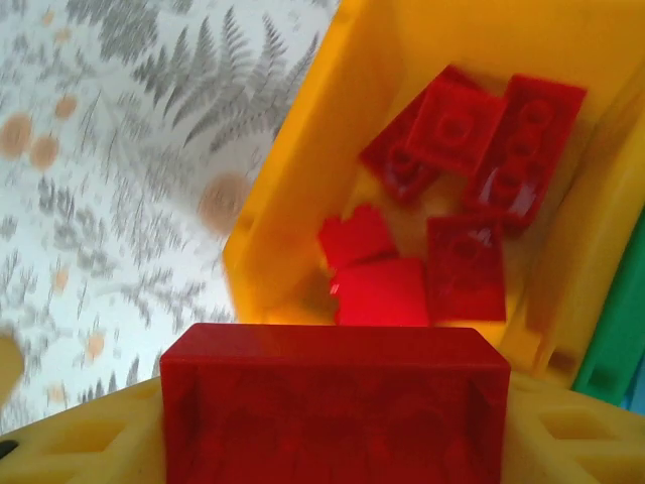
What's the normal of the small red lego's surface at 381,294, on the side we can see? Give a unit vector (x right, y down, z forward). [-0.32, -0.17, -0.93]
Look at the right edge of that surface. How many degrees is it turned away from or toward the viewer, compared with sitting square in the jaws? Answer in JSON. {"direction": "toward", "degrees": 18}
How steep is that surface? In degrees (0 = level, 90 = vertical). 1°.
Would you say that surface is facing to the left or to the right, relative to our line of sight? Left.
